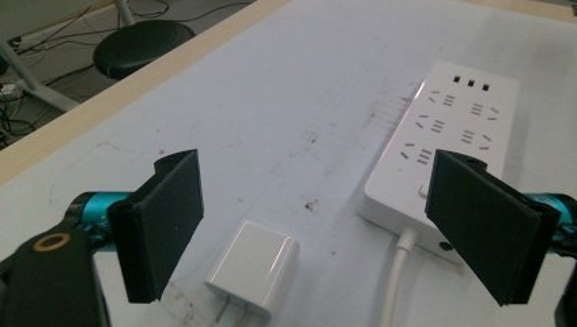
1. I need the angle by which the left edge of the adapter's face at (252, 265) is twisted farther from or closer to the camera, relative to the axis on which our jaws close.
1 deg closer to the camera
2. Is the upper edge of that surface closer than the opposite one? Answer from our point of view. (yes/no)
no
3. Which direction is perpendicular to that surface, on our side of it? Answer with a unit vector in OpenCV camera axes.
[0.02, -0.64, -0.77]
